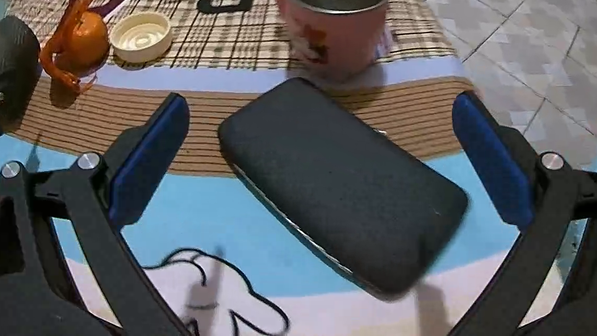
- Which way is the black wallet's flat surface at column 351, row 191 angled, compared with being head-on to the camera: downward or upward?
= Upward
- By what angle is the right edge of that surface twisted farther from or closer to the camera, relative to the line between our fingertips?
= 1° farther from the camera
